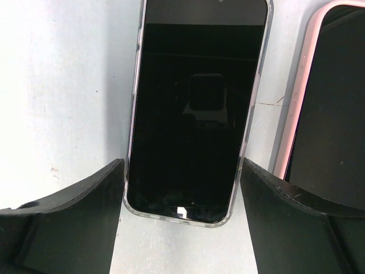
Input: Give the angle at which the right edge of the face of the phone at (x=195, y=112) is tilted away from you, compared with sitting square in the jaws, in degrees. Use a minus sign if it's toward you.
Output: -1
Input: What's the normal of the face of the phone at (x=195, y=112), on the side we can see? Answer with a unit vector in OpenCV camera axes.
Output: x=-0.04, y=0.20, z=-0.98
